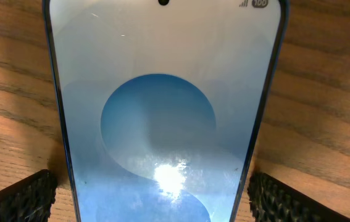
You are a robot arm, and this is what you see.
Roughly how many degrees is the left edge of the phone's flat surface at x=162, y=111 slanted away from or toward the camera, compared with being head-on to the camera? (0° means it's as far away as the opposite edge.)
1 deg toward.
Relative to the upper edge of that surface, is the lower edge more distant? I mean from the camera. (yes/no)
Yes.
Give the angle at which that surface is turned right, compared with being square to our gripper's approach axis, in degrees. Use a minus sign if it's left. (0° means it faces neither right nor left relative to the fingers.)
-2
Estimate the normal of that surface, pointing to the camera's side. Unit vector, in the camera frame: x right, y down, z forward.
[0.07, 0.36, -0.93]
